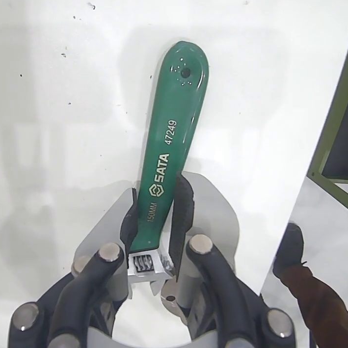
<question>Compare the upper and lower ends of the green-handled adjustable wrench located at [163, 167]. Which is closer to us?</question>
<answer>Upper.</answer>
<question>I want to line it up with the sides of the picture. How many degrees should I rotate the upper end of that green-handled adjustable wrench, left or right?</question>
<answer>Turn it 13 deg left.</answer>
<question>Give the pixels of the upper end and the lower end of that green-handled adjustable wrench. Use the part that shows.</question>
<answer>[191, 42] and [136, 283]</answer>
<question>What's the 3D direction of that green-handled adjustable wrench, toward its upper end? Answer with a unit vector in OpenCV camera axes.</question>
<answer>x=0.23, y=-0.91, z=-0.35</answer>
